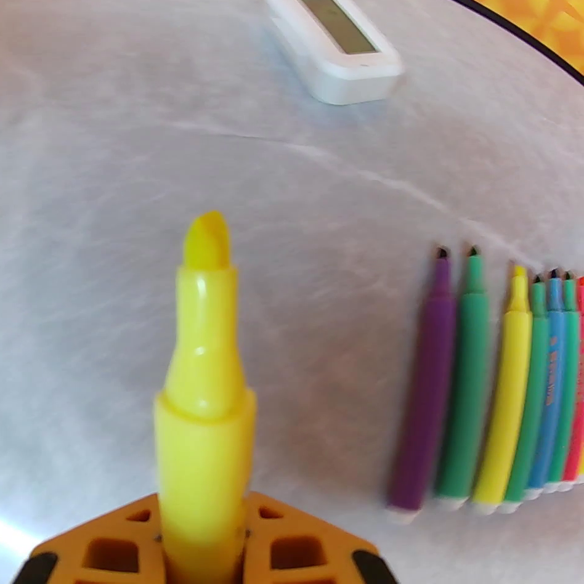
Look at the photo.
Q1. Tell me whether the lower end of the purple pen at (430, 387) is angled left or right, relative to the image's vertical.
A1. left

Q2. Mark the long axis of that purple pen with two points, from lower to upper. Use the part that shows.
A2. (398, 522) and (441, 248)

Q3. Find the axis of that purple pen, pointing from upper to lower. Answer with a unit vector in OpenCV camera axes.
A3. x=-0.18, y=0.94, z=-0.29

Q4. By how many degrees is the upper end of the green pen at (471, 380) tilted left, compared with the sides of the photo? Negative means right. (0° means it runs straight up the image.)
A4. -5

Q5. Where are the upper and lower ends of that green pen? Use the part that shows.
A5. (471, 247) and (450, 509)

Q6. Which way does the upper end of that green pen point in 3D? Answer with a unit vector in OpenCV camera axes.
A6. x=0.11, y=-0.95, z=0.28

